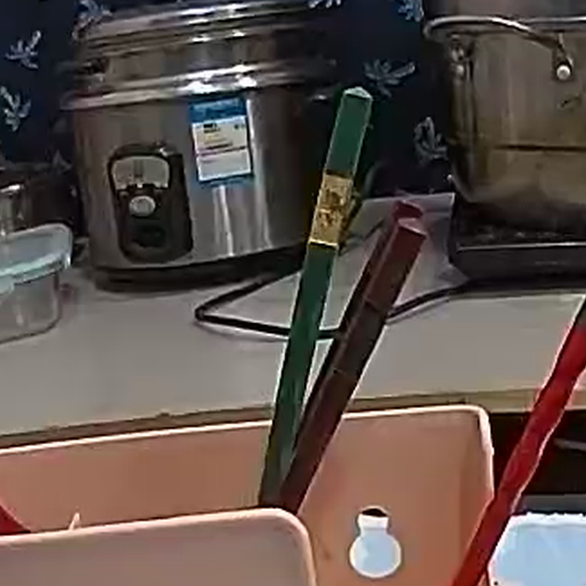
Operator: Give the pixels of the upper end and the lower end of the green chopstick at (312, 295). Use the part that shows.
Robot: (361, 87) and (268, 505)
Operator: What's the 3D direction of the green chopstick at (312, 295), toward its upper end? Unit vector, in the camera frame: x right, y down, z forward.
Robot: x=0.19, y=-0.96, z=-0.21
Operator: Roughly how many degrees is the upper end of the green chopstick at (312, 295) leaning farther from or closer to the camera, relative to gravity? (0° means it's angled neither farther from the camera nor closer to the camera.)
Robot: farther by 4°
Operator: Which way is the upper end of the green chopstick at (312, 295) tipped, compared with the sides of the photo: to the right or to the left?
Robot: right
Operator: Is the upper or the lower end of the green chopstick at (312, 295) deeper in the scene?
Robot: lower
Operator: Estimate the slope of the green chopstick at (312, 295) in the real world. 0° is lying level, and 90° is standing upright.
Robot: 71°
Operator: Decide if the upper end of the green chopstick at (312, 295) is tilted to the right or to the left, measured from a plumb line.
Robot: right
